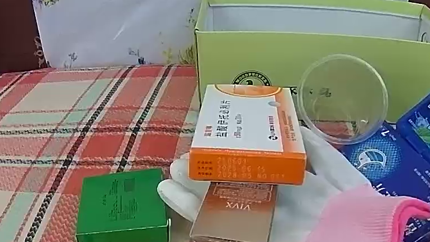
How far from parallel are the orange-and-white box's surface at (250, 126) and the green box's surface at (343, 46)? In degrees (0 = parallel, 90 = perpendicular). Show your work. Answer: Normal (right, down, forward): [-0.01, -0.90, -0.43]
Other normal: [-0.04, 0.53, -0.85]
Result: 84 degrees
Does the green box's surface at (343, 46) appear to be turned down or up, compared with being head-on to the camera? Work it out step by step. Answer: Normal (right, down, forward): [-0.04, 0.53, -0.85]
Result: Down
